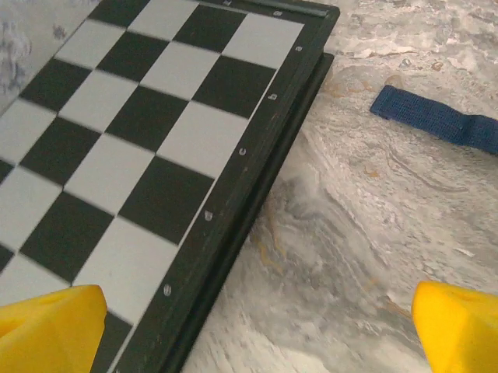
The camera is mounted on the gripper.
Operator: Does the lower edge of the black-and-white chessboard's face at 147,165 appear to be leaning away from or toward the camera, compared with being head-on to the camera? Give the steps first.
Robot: Normal (right, down, forward): x=-0.14, y=-0.39, z=-0.91
Result: toward
